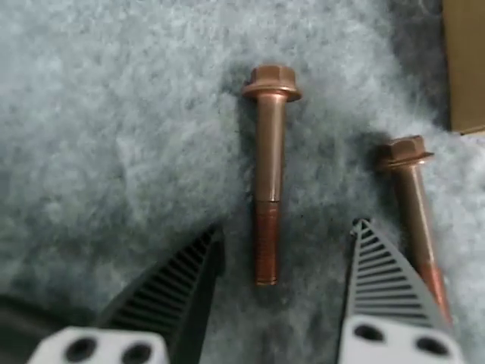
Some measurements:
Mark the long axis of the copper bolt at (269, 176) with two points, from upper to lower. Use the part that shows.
(274, 65) and (264, 285)
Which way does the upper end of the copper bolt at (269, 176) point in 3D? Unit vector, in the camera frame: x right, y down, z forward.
x=0.05, y=-1.00, z=0.04
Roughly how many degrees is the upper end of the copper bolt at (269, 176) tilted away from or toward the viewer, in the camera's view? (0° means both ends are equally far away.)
away from the viewer by 4°
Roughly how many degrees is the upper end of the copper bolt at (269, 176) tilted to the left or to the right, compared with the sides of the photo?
to the right by 3°
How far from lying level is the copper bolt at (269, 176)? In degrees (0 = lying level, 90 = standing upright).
4°
